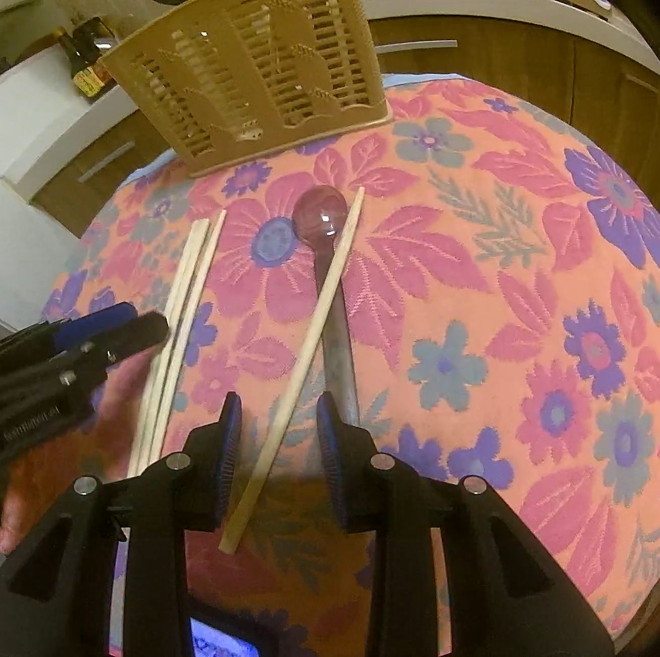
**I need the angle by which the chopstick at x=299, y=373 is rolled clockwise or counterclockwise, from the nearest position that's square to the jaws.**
24 degrees clockwise

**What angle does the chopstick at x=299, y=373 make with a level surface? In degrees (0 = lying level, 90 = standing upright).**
1 degree

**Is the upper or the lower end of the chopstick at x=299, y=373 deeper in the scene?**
the upper end

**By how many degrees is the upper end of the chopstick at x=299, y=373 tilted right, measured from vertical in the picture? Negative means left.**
21

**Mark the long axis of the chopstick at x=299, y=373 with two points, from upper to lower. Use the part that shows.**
x=363, y=187 and x=226, y=553

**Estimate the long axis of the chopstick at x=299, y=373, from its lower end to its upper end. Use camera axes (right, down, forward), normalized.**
(0.31, -0.90, 0.31)

